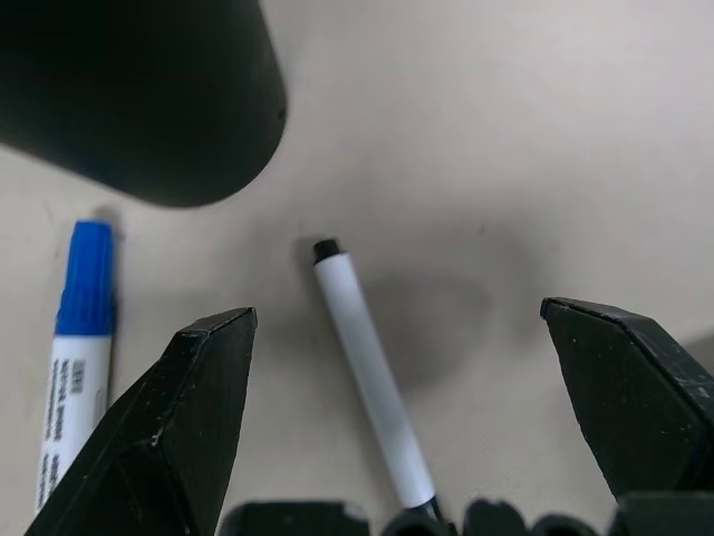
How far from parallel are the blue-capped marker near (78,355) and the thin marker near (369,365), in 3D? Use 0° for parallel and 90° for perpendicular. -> 23 degrees
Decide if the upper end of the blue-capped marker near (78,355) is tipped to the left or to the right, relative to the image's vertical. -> to the right
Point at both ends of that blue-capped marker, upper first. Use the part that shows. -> (99,220) and (54,508)
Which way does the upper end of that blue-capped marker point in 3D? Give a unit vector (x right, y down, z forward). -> (0.06, -0.98, 0.16)
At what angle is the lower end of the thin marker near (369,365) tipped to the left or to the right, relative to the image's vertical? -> 20 degrees to the right
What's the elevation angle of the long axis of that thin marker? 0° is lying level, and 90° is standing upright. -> 0 degrees
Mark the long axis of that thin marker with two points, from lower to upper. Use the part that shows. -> (419,506) and (324,240)
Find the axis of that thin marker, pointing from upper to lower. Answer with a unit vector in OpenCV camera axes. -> (0.34, 0.93, -0.16)
